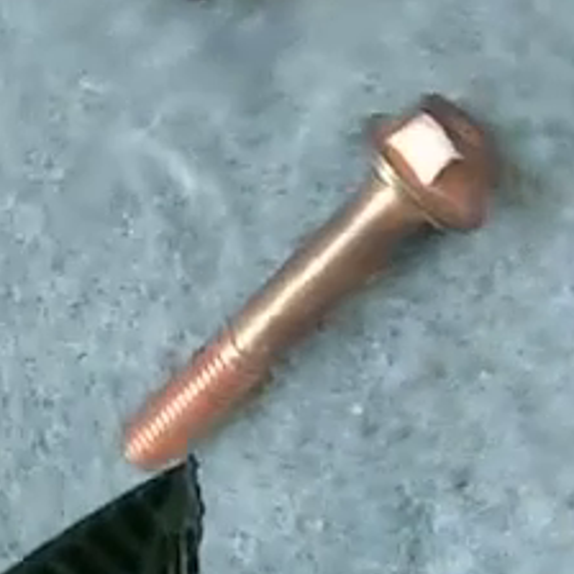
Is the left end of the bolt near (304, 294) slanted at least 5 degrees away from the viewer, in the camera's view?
yes
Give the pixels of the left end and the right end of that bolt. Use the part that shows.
(132, 465) and (479, 120)
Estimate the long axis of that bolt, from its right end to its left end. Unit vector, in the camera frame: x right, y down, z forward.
(-0.62, 0.63, 0.47)
